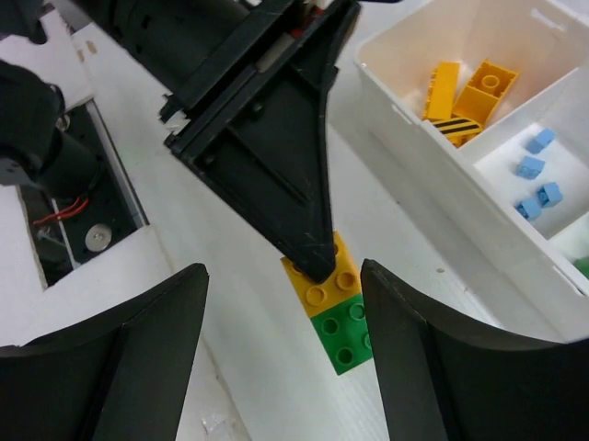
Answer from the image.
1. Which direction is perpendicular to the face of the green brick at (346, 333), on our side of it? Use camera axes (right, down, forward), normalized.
[0.00, 0.09, -1.00]
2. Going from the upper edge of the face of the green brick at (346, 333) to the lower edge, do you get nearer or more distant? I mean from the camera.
more distant
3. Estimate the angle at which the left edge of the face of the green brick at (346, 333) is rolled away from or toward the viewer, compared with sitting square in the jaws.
toward by 1 degree
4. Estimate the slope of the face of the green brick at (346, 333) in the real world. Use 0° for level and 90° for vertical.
27 degrees
